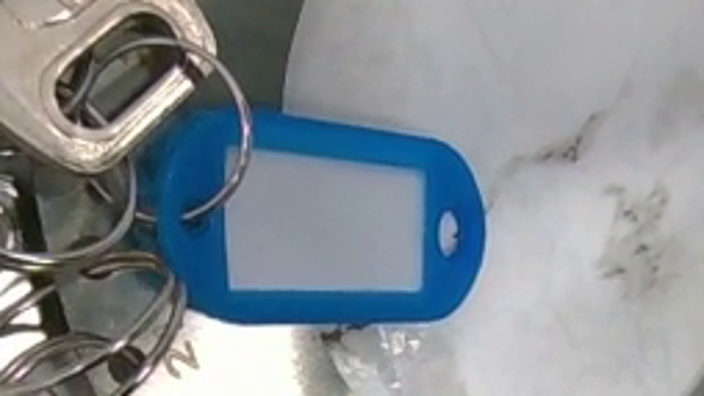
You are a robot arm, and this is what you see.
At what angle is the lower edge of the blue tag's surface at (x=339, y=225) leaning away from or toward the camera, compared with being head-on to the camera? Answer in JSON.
{"direction": "toward", "degrees": 3}
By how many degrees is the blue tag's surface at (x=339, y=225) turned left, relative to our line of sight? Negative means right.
-38
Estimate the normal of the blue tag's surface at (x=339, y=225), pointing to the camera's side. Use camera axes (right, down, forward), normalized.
x=0.62, y=-0.05, z=-0.78
